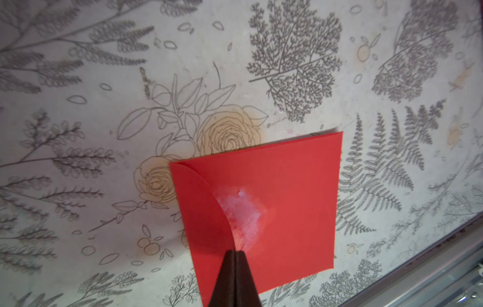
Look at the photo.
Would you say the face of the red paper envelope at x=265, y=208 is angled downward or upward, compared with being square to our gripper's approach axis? upward
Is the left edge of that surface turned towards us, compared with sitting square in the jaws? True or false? true
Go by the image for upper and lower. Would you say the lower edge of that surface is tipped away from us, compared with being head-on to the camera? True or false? true
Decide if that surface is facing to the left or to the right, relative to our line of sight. to the right
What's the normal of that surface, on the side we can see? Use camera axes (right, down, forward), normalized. x=0.25, y=0.22, z=-0.94
